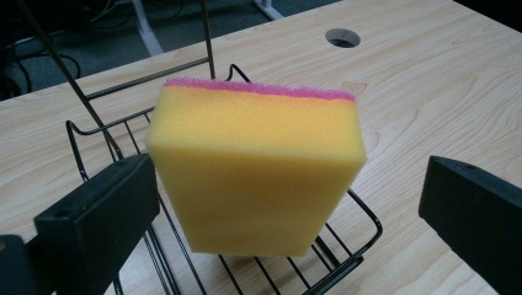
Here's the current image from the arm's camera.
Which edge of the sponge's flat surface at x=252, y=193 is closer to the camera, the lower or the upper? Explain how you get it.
Normal (right, down, forward): (-0.06, 0.77, -0.63)
Result: Upper.

